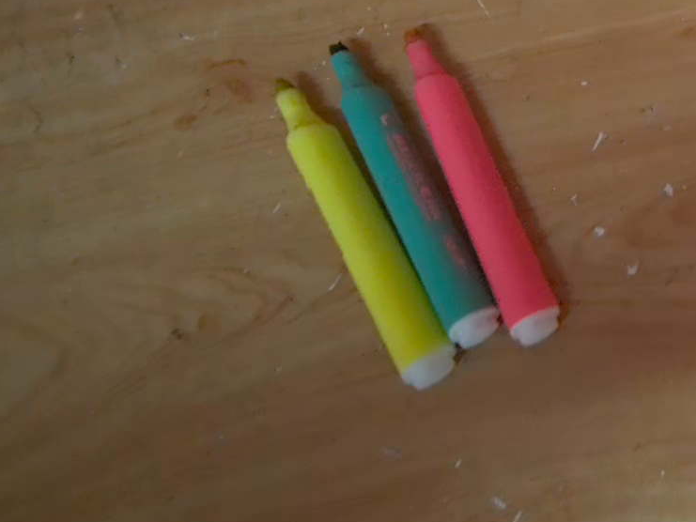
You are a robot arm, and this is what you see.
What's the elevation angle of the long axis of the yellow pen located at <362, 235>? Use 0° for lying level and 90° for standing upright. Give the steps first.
Ends: upper <282, 79>; lower <437, 382>
Axis, lower to upper (right, down, forward): (-0.38, -0.80, 0.46)
Up: (-0.61, -0.17, -0.78)
Result: 0 deg

